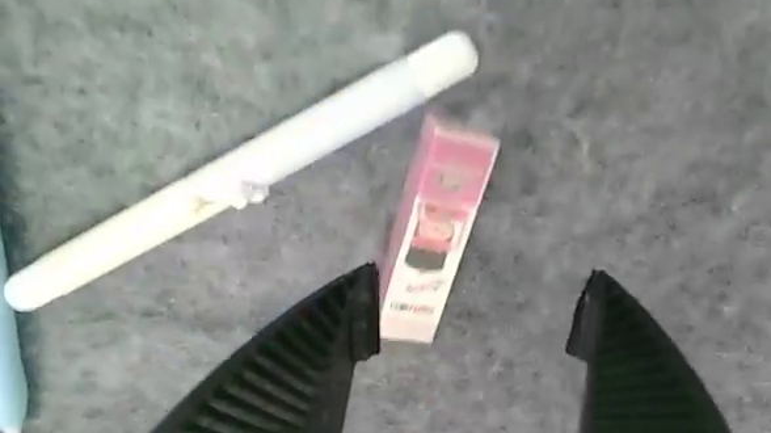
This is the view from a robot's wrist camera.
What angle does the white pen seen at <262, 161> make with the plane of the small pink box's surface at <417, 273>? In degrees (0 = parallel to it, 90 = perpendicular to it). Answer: 2°
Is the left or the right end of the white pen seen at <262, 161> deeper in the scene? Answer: the left end
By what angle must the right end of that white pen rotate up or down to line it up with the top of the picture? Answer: turn it down by 28°
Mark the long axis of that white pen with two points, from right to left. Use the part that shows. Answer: <474, 48> and <6, 298>
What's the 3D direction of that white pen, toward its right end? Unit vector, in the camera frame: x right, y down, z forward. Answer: x=0.87, y=-0.44, z=-0.21
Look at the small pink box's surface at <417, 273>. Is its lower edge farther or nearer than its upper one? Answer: farther
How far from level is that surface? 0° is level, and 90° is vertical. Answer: 10°
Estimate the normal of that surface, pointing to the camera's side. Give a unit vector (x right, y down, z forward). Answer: x=0.03, y=0.52, z=-0.85
